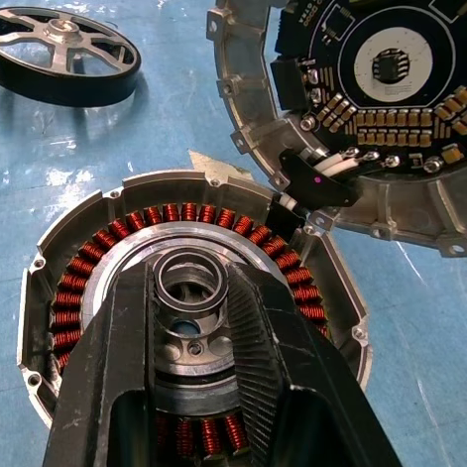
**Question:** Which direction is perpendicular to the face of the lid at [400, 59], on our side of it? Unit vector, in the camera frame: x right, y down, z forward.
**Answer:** [-0.55, 0.45, -0.70]

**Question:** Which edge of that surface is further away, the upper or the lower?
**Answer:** Lower

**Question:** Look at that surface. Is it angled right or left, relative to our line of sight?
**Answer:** Left

